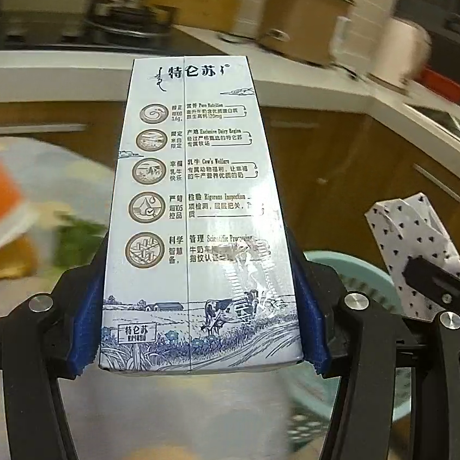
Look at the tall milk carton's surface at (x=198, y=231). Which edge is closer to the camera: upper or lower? The lower edge
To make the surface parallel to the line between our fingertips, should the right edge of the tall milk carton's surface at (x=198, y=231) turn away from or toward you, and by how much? Turn it 1 degree away from me
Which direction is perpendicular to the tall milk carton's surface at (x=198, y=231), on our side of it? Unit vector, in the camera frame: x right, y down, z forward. [0.08, -0.41, -0.91]
